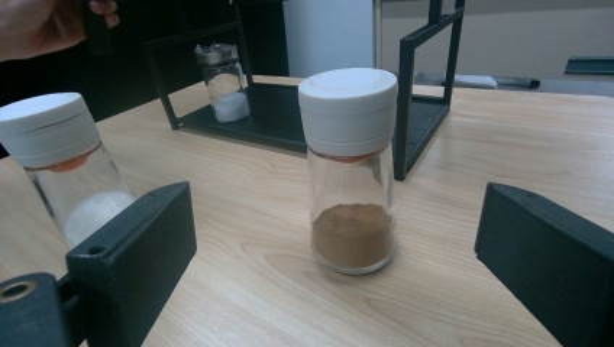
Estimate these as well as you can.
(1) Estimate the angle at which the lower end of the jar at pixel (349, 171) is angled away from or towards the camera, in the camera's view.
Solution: 35° away from the camera.
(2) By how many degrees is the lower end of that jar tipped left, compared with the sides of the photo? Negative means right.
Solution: -1
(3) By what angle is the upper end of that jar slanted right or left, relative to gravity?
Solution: 1° right.
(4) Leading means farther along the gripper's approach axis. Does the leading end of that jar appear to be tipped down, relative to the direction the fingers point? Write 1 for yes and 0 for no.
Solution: 1
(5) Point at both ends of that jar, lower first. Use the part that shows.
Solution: (351, 274) and (346, 69)
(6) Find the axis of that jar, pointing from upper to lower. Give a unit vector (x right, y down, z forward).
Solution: x=0.09, y=0.85, z=0.52
